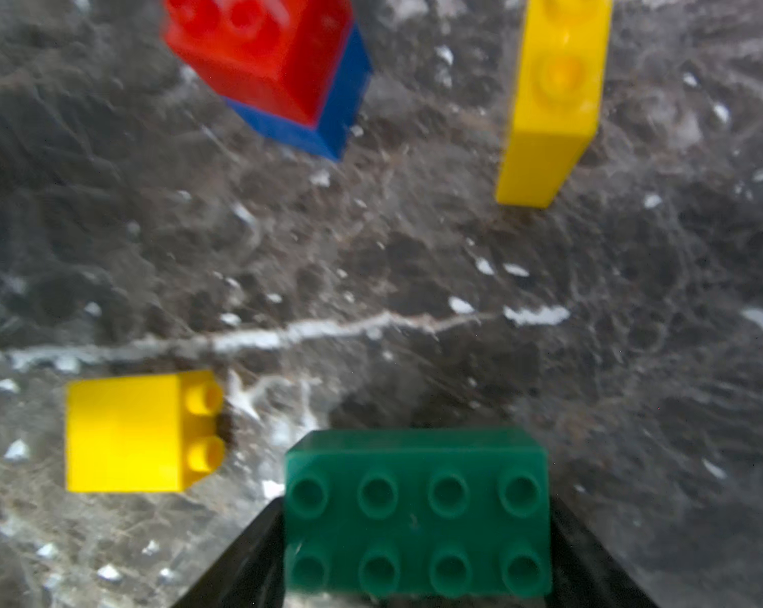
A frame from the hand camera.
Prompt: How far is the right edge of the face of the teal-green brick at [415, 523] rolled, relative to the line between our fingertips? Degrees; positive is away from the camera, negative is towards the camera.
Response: -3

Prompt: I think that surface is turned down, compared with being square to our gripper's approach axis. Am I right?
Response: No.

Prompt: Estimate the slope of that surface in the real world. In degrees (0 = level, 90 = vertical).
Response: 5 degrees.

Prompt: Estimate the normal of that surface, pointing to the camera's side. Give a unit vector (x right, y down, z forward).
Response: x=-0.14, y=-0.06, z=-0.99

